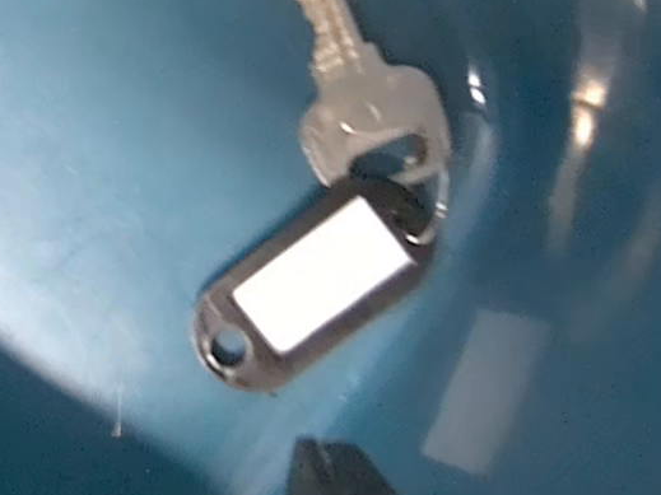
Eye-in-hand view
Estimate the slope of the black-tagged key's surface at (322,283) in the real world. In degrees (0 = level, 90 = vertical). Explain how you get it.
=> Normal (right, down, forward): x=0.17, y=0.30, z=-0.94
Up: x=0.23, y=0.26, z=-0.94
Result: 4°
